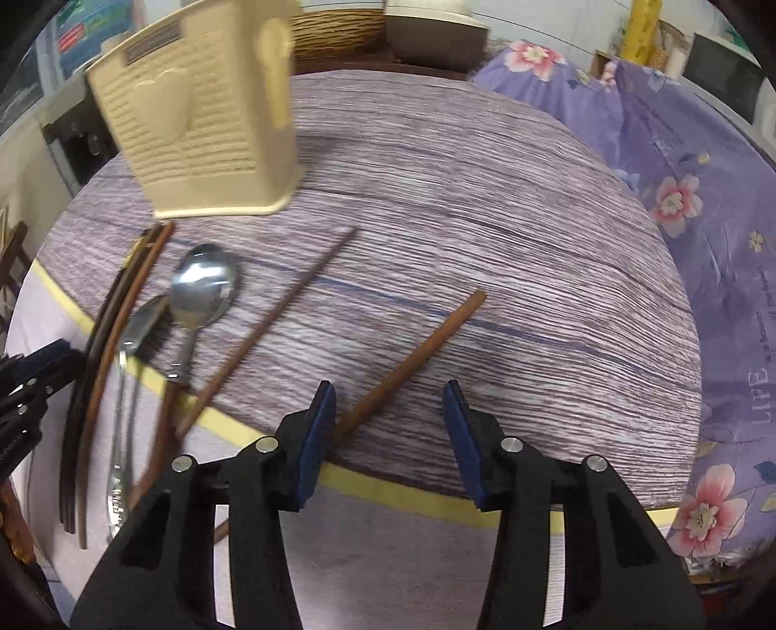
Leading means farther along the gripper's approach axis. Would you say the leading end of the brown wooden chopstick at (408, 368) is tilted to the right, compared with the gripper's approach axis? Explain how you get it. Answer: Ends: right (484, 291); left (328, 441)
Axis, left to right (right, down, forward): [0.70, -0.60, 0.38]
Fingers: [0.00, -0.26, 0.96]
Result: yes
